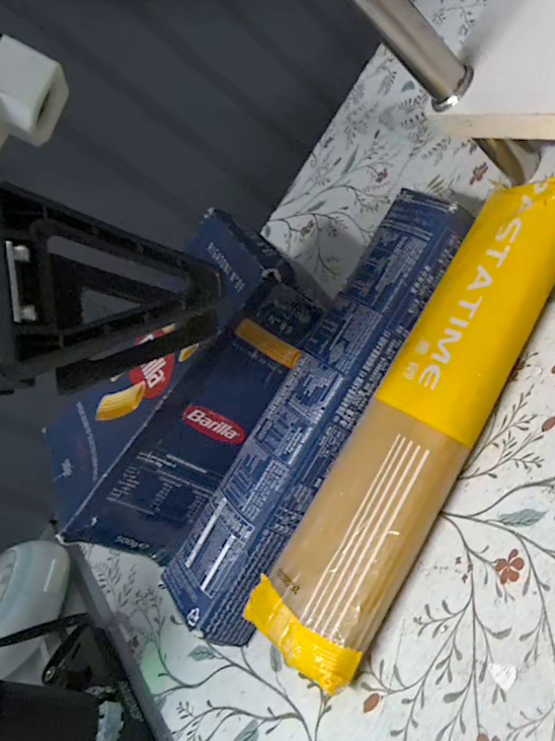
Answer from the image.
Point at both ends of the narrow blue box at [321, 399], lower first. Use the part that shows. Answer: [182, 628] and [445, 196]
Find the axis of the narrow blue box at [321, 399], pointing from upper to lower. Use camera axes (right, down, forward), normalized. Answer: [-0.51, 0.85, 0.07]
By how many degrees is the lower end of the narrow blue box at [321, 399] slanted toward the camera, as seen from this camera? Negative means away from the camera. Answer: -5
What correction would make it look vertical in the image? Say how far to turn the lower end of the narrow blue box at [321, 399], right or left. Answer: turn it 31° right
